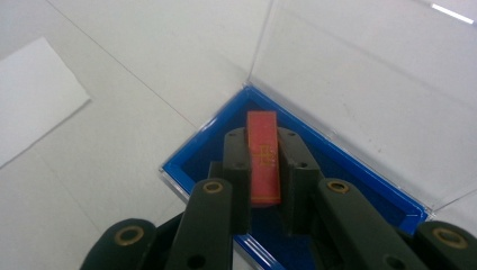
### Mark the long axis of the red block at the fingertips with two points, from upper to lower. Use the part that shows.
(261, 111) and (265, 206)

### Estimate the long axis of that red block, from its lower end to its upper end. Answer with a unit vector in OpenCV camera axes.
(-0.01, -0.92, 0.39)

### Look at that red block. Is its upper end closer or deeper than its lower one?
deeper

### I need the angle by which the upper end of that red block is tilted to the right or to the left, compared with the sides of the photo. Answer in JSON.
{"direction": "left", "degrees": 3}

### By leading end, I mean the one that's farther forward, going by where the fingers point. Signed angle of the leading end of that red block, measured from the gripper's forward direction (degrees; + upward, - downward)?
49

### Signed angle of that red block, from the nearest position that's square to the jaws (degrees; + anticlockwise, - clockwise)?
1

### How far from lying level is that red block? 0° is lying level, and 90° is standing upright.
1°

